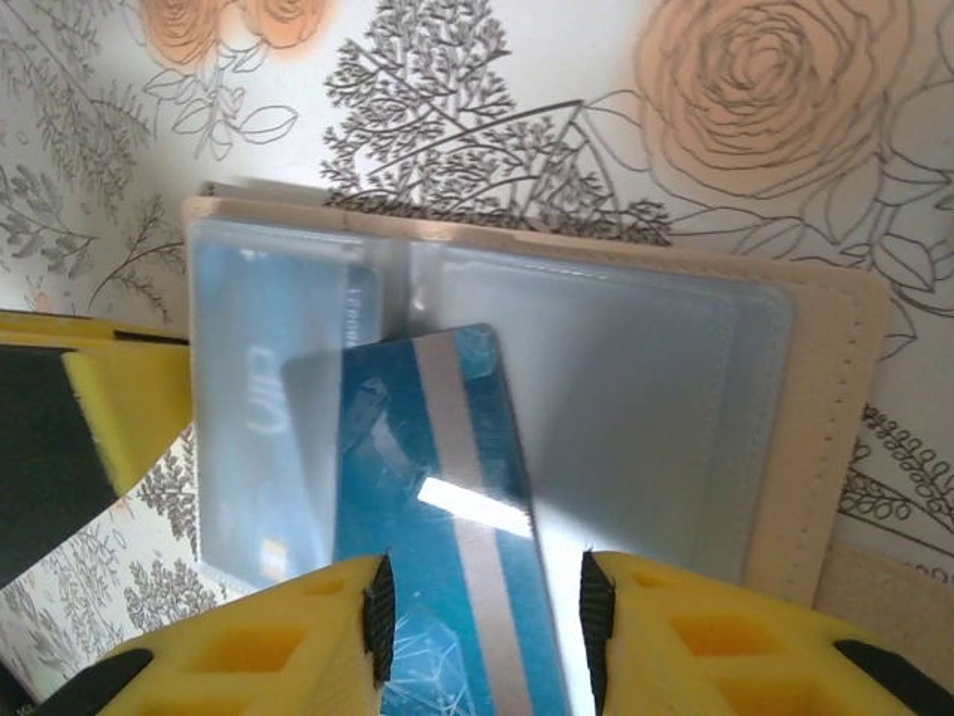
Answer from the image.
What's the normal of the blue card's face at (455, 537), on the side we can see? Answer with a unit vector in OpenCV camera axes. x=-0.38, y=0.15, z=-0.91
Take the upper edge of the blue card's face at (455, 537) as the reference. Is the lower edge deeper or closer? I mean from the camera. Deeper.
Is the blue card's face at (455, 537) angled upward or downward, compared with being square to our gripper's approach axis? Up.
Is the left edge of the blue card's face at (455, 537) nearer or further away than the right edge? Further away.
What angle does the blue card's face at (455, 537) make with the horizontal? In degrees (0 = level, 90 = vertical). 10°.
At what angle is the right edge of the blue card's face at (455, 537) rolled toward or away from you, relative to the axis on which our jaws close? 22° toward.
